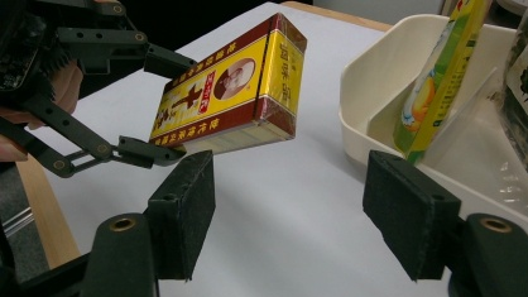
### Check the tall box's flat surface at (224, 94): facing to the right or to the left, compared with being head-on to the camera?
to the left

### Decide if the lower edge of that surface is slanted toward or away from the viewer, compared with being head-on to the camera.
toward the viewer

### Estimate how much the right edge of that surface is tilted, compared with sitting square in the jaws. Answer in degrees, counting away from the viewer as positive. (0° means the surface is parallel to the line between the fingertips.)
-43

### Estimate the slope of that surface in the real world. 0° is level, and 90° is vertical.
36 deg

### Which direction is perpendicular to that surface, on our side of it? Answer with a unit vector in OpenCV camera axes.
(-0.69, -0.33, -0.64)

